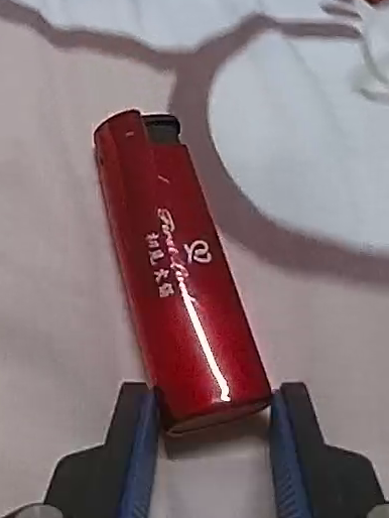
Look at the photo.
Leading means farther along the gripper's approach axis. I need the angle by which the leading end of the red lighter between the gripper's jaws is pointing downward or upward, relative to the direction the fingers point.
upward by 43 deg
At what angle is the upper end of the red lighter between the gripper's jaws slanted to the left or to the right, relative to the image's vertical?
to the left by 17 deg
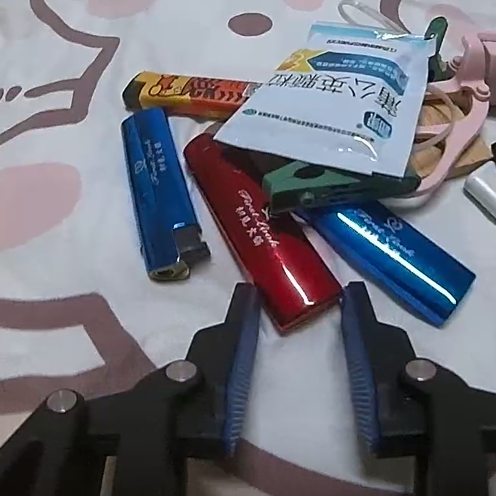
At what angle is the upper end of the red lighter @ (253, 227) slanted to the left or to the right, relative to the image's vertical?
to the left by 34 deg
